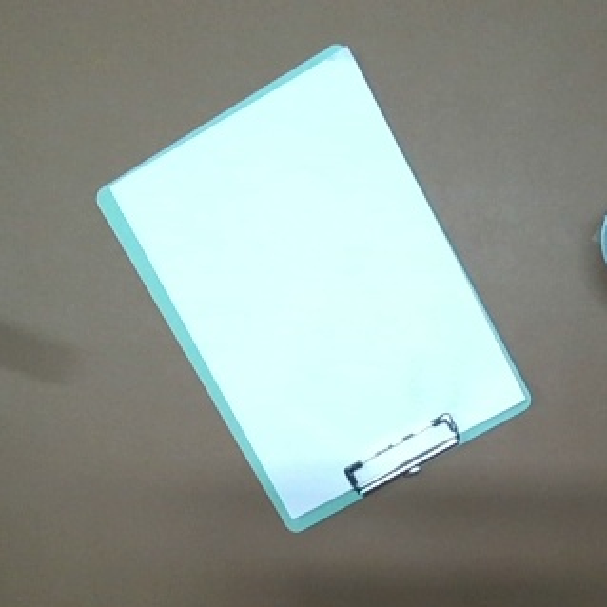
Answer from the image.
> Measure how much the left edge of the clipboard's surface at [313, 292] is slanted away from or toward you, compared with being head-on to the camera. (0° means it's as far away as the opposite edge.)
7 deg away from me
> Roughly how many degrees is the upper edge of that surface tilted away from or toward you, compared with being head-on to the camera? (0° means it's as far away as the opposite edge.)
4 deg away from me
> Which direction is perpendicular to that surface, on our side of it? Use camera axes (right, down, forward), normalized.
(-0.14, -0.05, -0.99)
